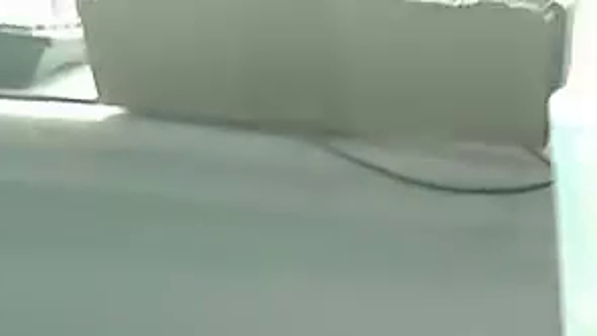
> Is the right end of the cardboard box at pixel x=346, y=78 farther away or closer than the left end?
closer
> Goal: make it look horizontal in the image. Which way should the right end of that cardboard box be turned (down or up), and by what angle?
turn it up by 2°
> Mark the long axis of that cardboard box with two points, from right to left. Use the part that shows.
x=569, y=86 and x=92, y=73
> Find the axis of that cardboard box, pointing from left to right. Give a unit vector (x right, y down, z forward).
x=0.92, y=-0.03, z=-0.38
